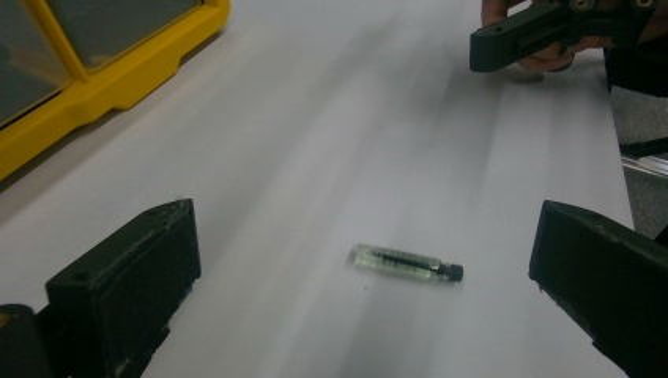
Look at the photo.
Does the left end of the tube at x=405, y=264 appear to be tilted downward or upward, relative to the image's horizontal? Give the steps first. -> Ends: left x=351, y=252; right x=462, y=276
Result: up
